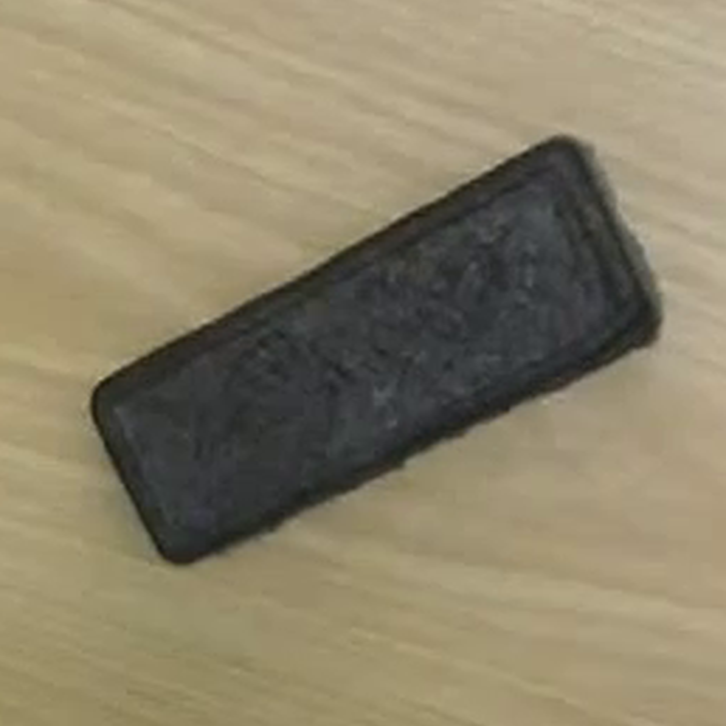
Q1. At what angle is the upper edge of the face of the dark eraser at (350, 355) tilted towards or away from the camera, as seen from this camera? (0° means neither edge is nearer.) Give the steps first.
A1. Normal (right, down, forward): [-0.13, -0.04, -0.99]
Result: away from the camera by 2 deg

